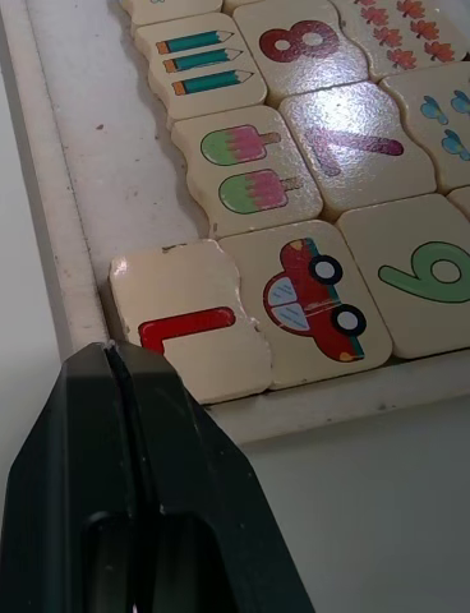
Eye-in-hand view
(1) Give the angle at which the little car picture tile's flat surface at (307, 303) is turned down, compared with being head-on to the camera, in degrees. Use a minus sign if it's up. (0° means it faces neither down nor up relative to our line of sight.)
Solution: -23
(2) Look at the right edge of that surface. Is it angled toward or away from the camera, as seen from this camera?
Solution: Away from the camera.
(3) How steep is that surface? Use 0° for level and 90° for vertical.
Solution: 3 degrees.
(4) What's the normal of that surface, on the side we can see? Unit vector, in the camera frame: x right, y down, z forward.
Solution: [0.24, -0.36, -0.90]
